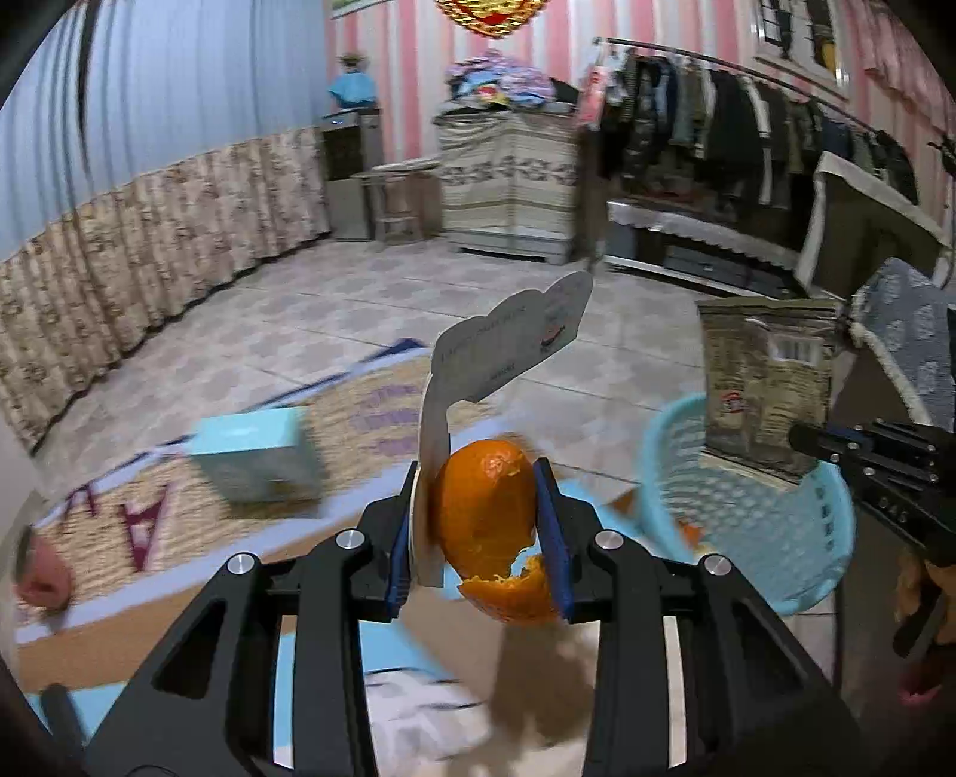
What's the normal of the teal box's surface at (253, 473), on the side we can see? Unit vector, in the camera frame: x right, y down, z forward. [0.18, 0.59, -0.79]
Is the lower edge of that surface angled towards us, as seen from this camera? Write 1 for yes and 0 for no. 0
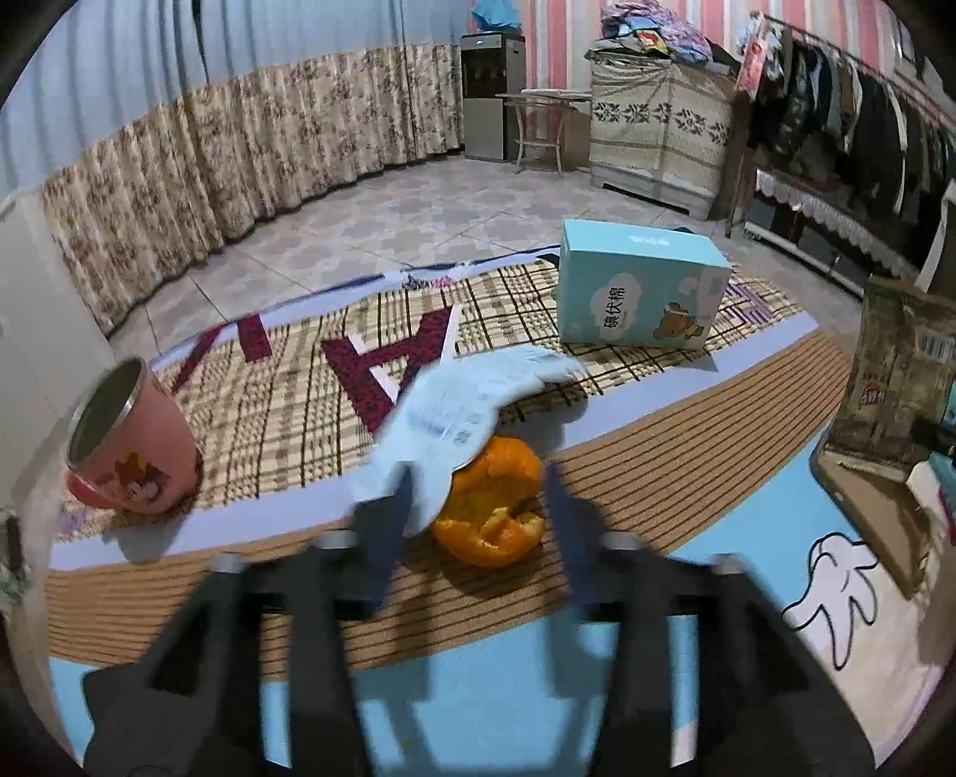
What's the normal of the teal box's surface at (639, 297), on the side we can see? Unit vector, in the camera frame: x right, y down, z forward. [-0.11, 0.71, -0.69]
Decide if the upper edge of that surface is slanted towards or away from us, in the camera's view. Towards us
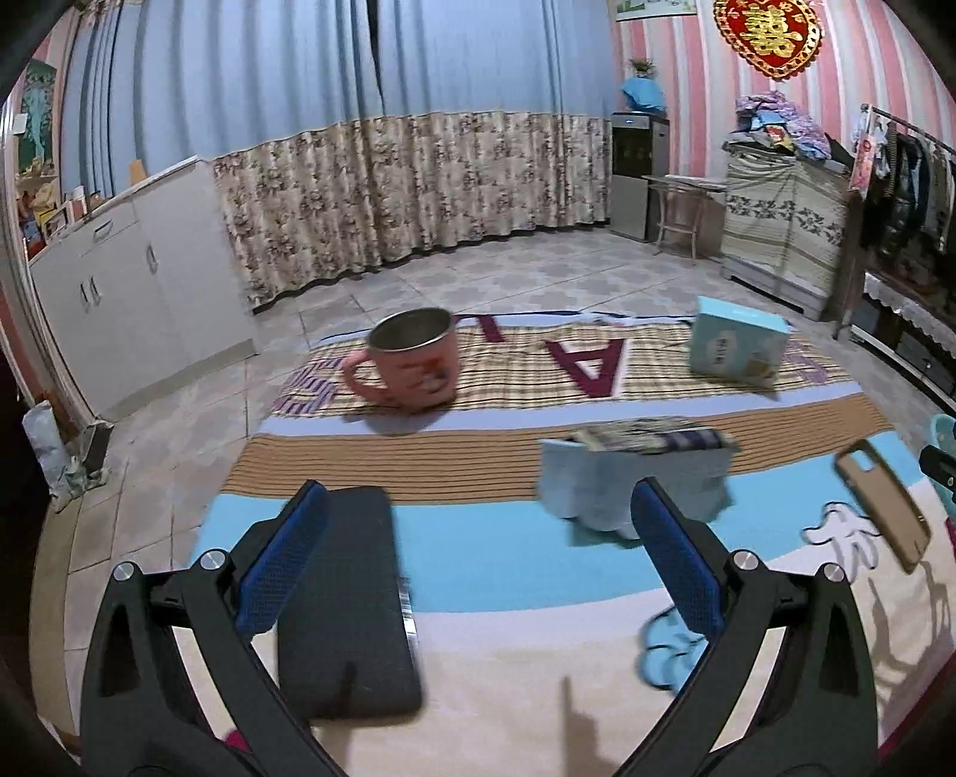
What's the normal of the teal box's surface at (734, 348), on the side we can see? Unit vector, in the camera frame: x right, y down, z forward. [-0.46, 0.53, -0.71]
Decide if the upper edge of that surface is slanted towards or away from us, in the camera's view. Towards us
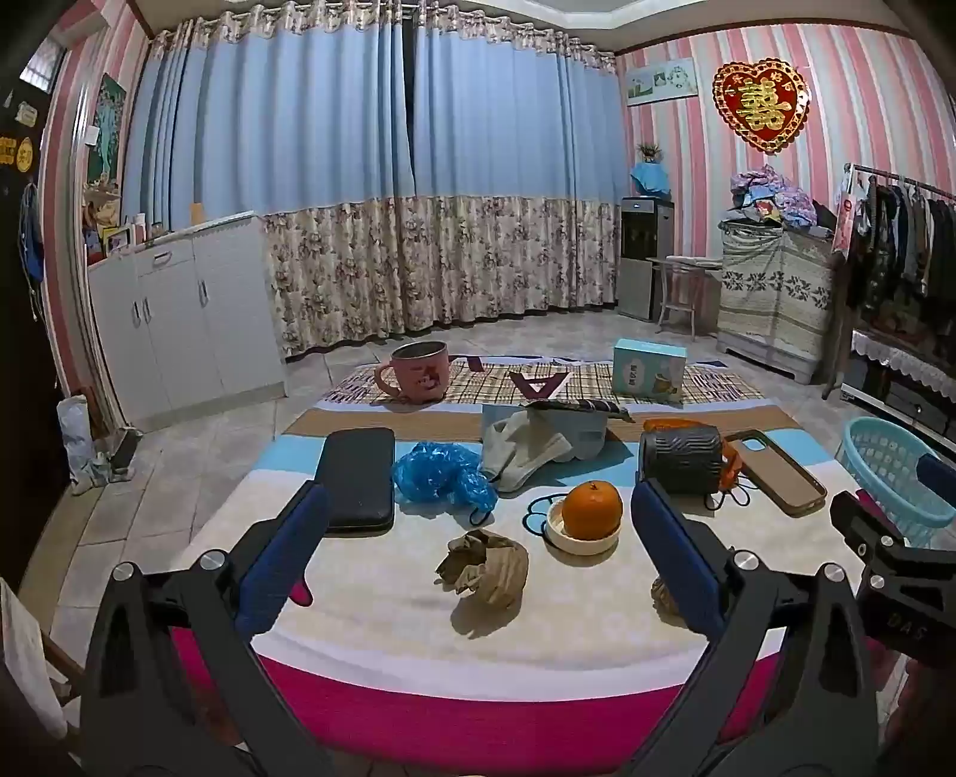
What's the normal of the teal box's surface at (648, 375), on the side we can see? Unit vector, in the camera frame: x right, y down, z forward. [-0.51, 0.32, -0.80]
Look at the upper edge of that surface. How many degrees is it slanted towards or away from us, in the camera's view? Towards us by 17°
